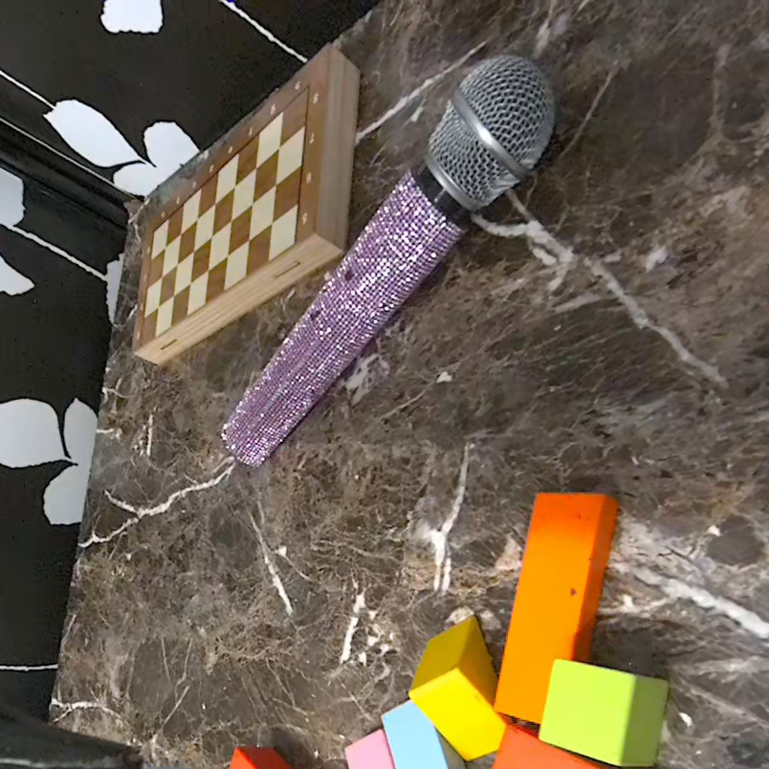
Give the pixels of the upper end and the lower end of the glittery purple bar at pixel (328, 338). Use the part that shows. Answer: (438, 201) and (234, 455)
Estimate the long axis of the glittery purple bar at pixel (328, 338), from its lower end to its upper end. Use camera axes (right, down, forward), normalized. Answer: (0.66, -0.65, -0.38)
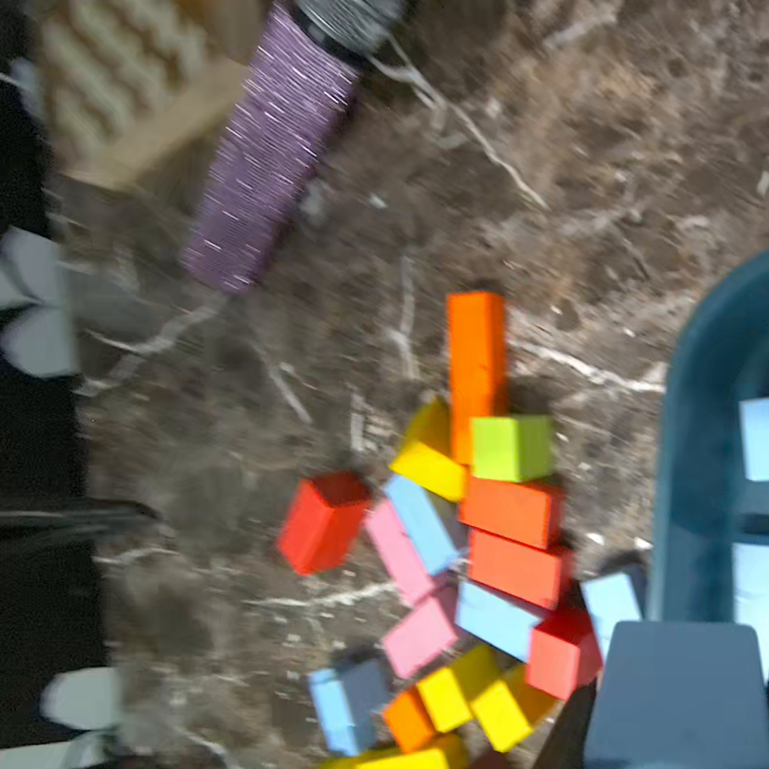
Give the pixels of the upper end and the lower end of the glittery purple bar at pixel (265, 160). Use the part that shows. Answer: (322, 32) and (208, 283)
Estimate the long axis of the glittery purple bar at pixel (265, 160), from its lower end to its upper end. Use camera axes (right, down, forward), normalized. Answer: (0.42, -0.59, -0.68)
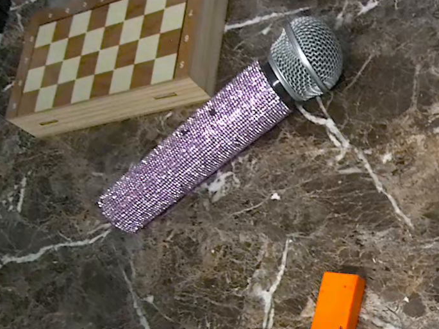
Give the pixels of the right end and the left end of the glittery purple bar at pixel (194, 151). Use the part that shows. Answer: (273, 84) and (111, 223)
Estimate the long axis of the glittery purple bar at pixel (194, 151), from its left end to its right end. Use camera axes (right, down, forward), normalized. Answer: (0.71, -0.60, -0.36)
